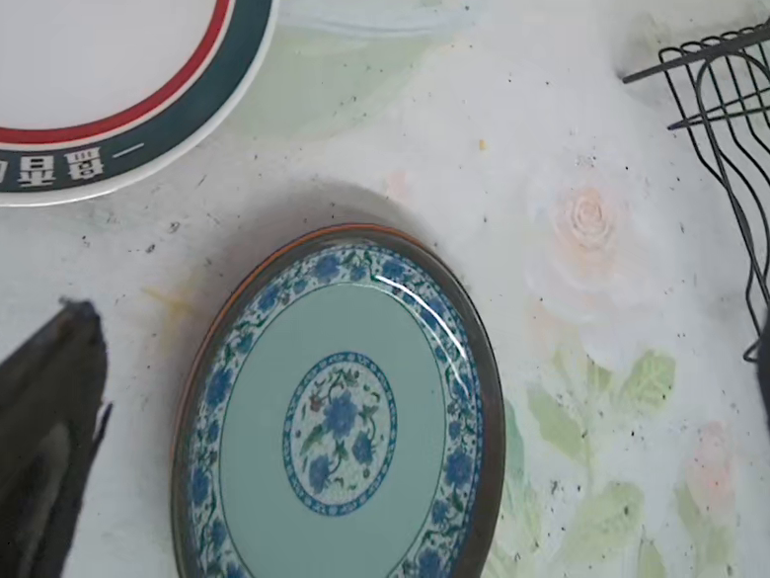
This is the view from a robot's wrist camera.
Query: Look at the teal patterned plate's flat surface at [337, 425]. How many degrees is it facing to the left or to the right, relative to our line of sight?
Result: 28° right
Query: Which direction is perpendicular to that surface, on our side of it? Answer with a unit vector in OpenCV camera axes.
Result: x=0.52, y=-0.04, z=-0.85
